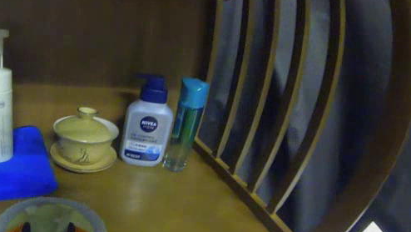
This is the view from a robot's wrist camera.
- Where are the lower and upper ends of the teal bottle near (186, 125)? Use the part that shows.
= (171, 171) and (197, 78)
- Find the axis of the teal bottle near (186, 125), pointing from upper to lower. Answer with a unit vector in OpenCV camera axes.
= x=-0.24, y=0.92, z=0.30
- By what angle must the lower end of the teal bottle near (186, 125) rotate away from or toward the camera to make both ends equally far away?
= Turn it 21 degrees toward the camera
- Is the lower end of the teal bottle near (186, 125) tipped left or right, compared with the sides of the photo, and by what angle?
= 15 degrees left
